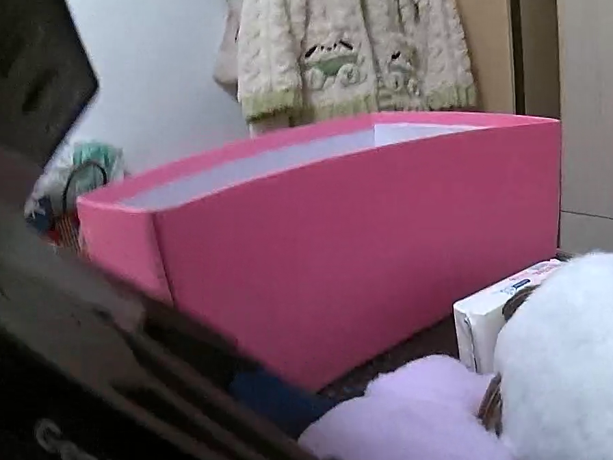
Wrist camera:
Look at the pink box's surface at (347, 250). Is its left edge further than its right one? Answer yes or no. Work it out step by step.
Normal (right, down, forward): x=0.56, y=0.13, z=-0.82
Result: No.
